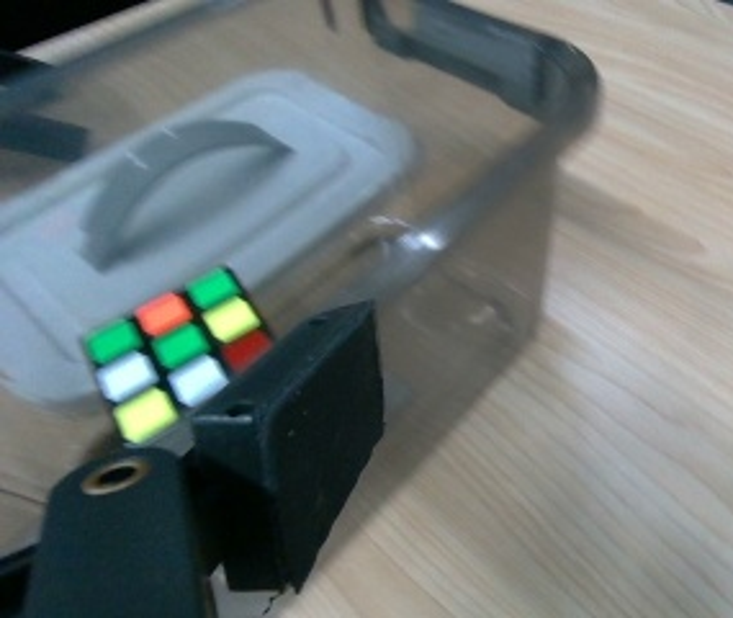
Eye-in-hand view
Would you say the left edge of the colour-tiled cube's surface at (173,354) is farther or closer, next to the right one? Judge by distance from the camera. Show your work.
Normal (right, down, forward): (-0.27, -0.59, -0.76)
Result: farther
